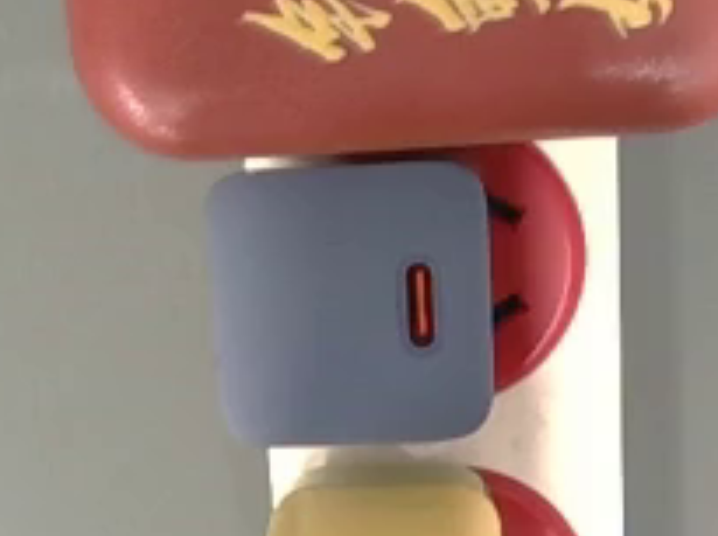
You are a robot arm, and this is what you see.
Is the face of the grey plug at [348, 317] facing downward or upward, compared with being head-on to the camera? Down
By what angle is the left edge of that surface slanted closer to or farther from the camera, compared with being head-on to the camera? 5 degrees farther
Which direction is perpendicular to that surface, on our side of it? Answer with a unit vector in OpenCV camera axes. x=-0.08, y=0.17, z=-0.98
